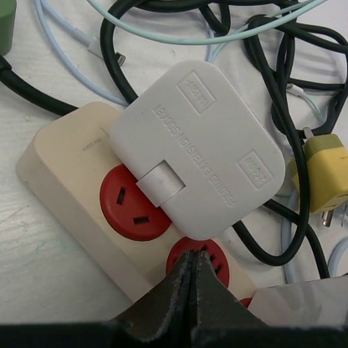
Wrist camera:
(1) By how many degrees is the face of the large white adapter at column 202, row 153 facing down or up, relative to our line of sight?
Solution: Down by 7°
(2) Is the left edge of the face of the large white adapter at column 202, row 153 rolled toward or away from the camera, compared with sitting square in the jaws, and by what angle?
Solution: Away from the camera by 8°
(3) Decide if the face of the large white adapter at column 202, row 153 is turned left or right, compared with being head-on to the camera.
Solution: Left
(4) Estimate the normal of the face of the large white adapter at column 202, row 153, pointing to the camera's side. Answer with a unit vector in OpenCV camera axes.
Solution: x=-0.24, y=0.17, z=-0.96
